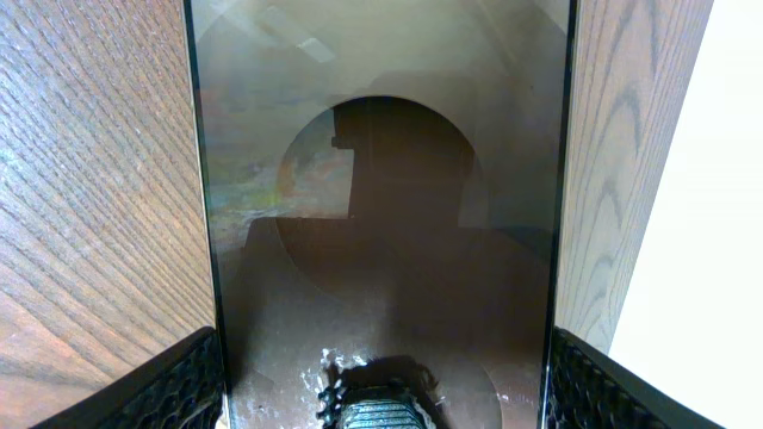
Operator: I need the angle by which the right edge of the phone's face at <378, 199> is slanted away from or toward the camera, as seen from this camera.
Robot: away by 1 deg
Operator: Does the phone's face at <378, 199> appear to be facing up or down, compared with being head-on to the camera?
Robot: down
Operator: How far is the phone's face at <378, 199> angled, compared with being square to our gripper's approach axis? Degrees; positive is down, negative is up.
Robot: -15
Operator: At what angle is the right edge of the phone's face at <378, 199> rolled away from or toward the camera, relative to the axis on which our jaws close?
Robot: away by 2 deg
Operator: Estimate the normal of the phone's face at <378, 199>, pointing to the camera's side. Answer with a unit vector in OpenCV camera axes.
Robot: x=0.02, y=0.18, z=-0.98
